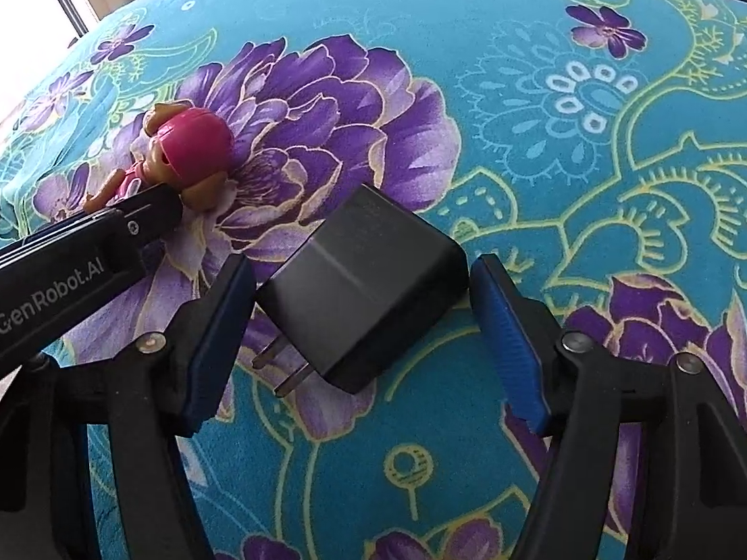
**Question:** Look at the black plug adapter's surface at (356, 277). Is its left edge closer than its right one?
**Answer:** No

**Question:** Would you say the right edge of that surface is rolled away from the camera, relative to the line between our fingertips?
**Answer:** No

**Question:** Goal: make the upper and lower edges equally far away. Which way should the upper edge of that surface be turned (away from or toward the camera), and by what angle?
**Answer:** Turn it toward the camera by 23 deg

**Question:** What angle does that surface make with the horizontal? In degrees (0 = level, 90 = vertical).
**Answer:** 5 deg

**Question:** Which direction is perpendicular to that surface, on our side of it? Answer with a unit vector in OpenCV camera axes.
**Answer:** x=-0.26, y=-0.36, z=-0.89

